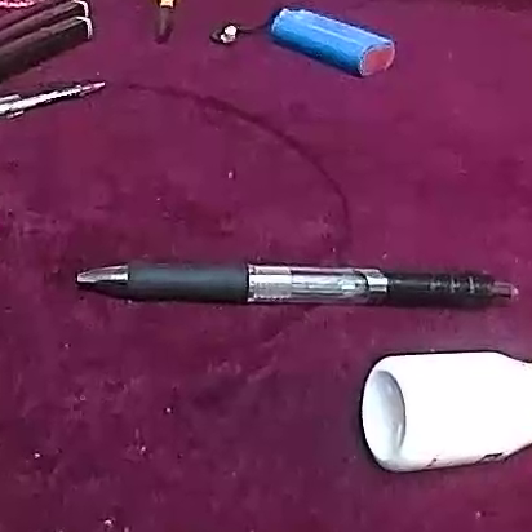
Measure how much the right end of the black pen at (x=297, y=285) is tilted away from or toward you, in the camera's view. 12° away
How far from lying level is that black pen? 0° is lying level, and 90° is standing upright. 0°
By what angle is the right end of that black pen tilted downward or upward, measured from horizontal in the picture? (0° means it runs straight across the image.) 1° down
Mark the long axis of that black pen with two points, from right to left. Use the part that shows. (x=514, y=293) and (x=76, y=282)
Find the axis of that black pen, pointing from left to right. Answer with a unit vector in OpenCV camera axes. [0.99, 0.01, 0.15]
